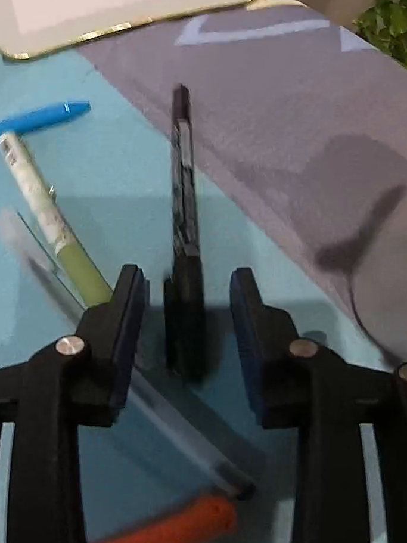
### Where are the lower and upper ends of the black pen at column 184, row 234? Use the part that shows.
column 188, row 383 and column 182, row 84

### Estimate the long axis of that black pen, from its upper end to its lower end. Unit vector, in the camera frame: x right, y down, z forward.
x=0.04, y=0.93, z=-0.35

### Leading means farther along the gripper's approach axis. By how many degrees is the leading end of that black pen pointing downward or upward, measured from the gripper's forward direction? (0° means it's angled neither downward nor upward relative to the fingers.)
41 degrees up

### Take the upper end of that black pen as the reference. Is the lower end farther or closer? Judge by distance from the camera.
closer

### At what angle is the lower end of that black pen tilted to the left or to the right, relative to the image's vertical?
1 degree right

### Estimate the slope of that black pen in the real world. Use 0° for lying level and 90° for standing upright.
1 degree

